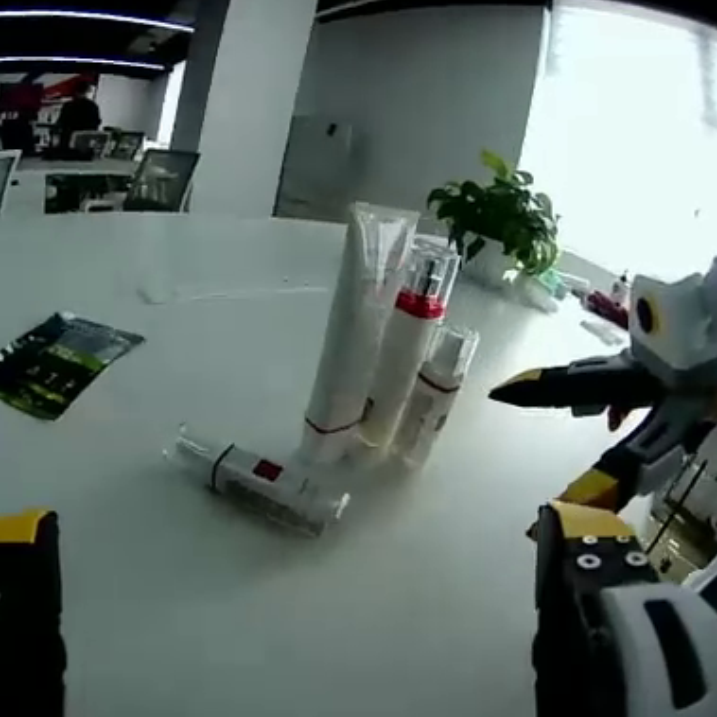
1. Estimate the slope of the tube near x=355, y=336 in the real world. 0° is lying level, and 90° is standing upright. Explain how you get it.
Ends: upper x=389, y=205; lower x=317, y=465
Axis, lower to upper (right, down, forward): [0.26, -0.88, -0.41]
Up: [0.25, -0.86, -0.44]
Result: 88 deg
